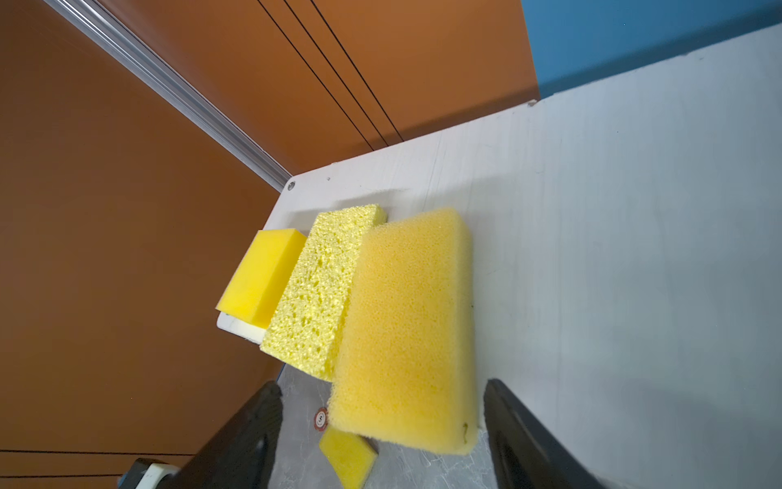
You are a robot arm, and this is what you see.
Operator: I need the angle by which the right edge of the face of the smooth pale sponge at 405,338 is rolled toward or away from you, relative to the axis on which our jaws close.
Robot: 34° toward me
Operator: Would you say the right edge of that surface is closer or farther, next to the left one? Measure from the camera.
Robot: closer
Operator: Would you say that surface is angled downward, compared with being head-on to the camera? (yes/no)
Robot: no
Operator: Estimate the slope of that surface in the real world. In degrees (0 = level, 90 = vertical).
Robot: 1°
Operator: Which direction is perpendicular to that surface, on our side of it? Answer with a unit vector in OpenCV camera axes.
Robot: [-0.53, -0.48, -0.70]
